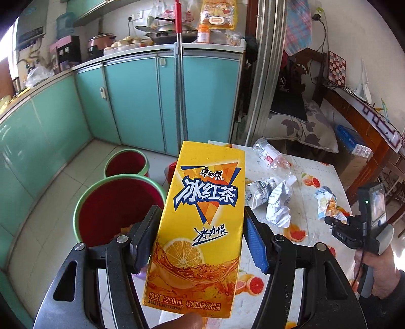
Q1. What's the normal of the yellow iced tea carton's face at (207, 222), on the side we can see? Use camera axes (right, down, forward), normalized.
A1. x=0.11, y=-0.58, z=-0.81

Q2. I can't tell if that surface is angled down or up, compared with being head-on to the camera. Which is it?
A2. up

